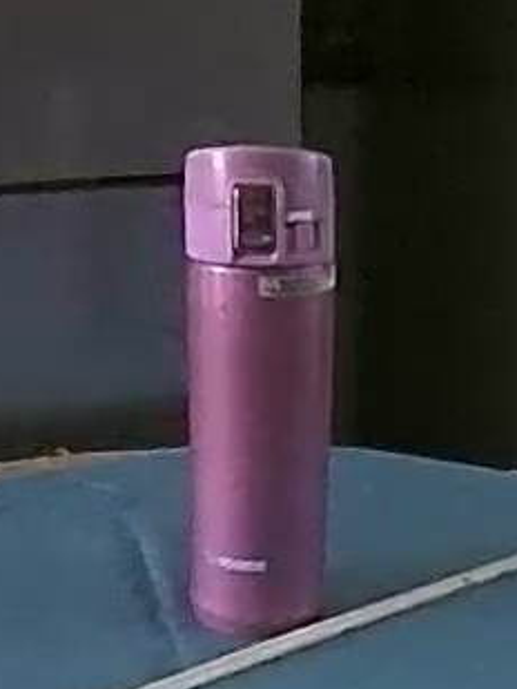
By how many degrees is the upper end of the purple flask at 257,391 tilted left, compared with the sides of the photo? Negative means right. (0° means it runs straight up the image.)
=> 0
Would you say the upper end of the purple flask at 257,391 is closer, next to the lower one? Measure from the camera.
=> Yes.
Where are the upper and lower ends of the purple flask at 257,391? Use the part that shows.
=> 256,146 and 255,637
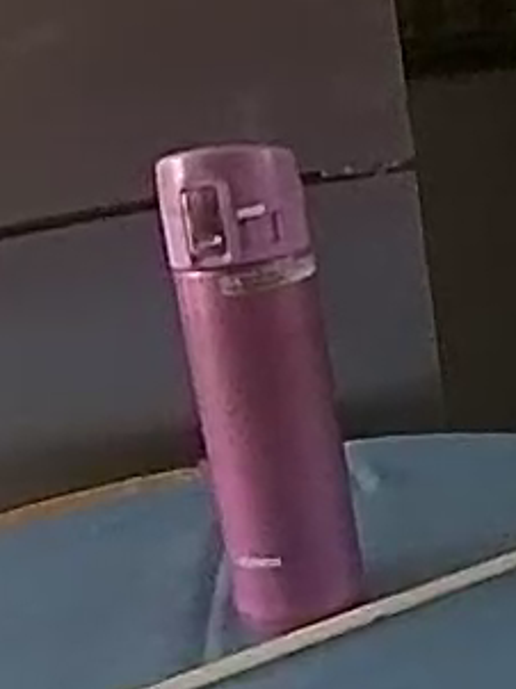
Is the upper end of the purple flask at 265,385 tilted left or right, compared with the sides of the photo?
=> Left.
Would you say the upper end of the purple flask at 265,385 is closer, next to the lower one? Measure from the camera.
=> Yes.
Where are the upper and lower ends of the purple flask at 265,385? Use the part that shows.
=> 224,142 and 307,629
